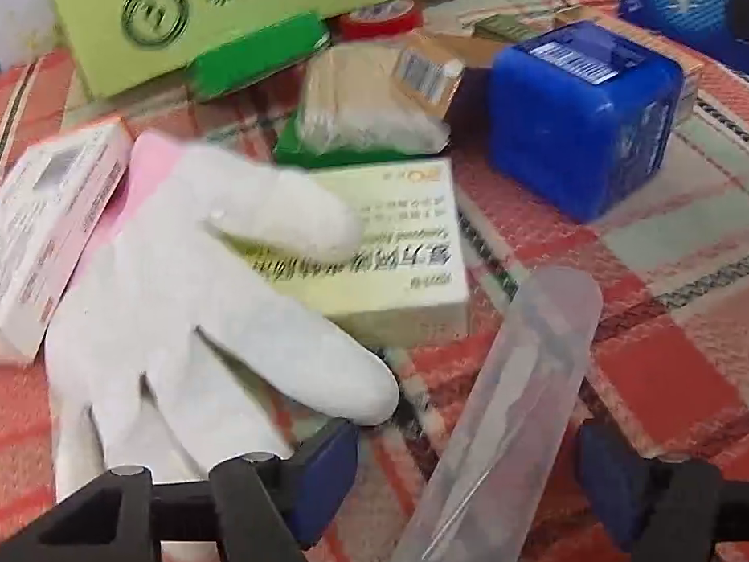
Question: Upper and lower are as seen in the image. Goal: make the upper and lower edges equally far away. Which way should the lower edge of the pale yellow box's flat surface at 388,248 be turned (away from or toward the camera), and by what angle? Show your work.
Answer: Normal (right, down, forward): [-0.11, -0.64, -0.76]
Result: turn it 43° away from the camera

